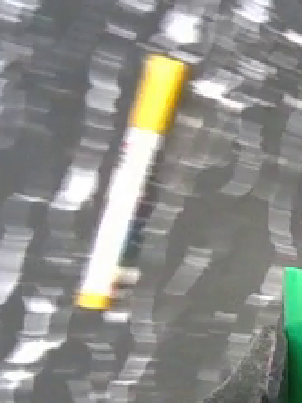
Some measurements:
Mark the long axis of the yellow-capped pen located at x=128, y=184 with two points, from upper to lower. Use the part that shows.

x=170, y=58 and x=87, y=309

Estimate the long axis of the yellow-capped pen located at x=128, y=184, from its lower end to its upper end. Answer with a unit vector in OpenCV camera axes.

x=0.30, y=-0.95, z=0.11

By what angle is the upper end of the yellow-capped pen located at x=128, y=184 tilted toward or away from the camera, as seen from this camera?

7 deg away from the camera

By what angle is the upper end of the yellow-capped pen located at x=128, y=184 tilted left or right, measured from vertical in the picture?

18 deg right

